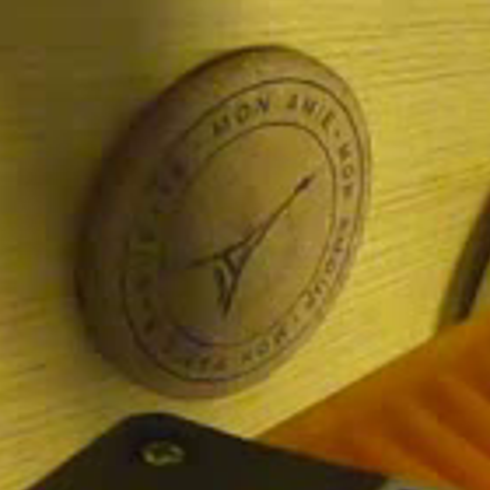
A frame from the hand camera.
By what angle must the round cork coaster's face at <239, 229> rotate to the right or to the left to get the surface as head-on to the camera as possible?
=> turn it left by 50 degrees
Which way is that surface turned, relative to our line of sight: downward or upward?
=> down
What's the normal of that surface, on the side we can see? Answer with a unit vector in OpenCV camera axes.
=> x=0.74, y=0.30, z=-0.60
